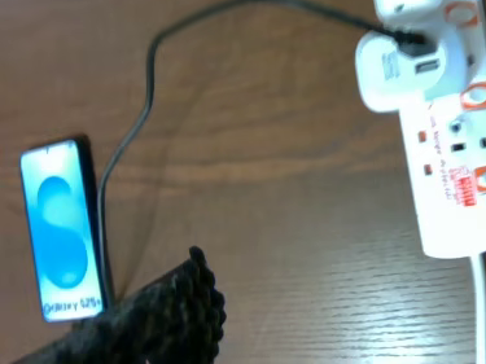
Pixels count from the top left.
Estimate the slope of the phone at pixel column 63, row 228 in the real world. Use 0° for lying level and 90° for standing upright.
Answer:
0°
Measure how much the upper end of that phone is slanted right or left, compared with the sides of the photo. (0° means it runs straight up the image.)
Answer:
left by 5°
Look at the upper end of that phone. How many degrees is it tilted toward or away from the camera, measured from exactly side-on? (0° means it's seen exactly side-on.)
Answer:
toward by 6°
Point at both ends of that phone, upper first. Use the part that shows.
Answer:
column 55, row 138 and column 71, row 322
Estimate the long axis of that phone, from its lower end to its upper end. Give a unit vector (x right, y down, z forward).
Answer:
(-0.11, -0.99, -0.06)
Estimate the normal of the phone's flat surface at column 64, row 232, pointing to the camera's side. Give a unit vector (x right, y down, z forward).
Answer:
(-0.59, 0.12, -0.80)
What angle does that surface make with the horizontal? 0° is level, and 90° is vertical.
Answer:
2°
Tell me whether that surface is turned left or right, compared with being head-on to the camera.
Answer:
left
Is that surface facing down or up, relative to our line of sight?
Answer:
down
